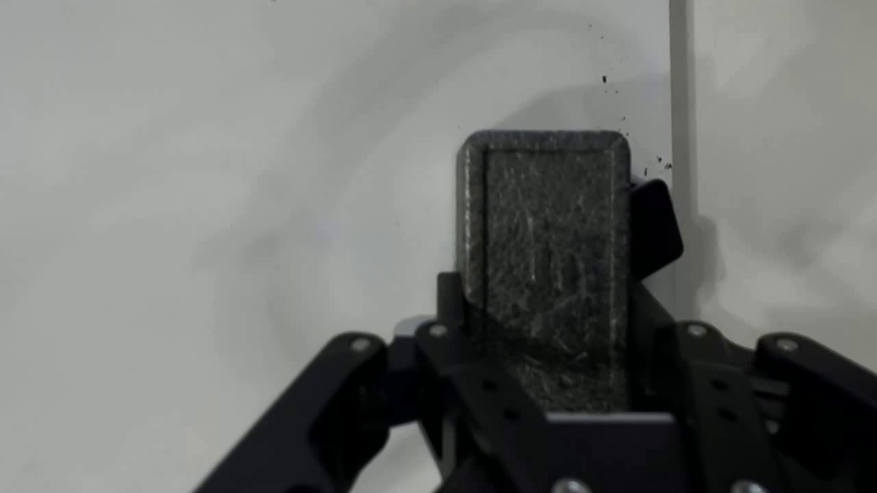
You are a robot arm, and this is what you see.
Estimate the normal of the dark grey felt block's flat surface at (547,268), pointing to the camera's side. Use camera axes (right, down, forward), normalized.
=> x=0.00, y=-0.06, z=-1.00
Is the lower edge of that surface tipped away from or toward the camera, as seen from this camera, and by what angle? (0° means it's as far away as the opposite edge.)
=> Toward by 1°.
